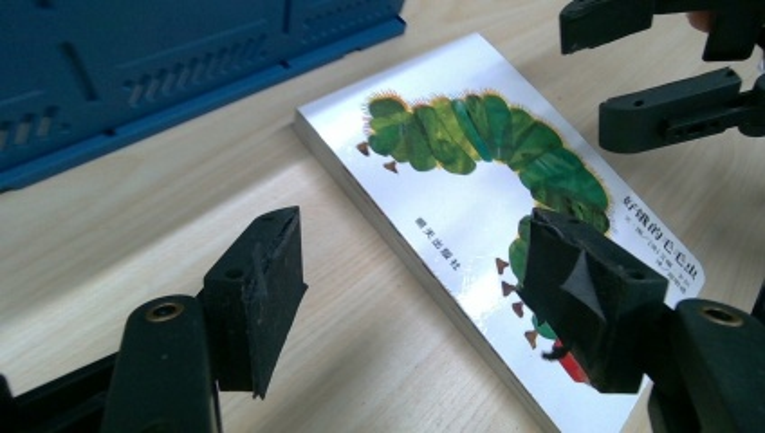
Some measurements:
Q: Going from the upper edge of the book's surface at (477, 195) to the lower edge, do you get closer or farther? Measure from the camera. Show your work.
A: Normal (right, down, forward): x=0.29, y=-0.42, z=-0.86
Result: Closer.
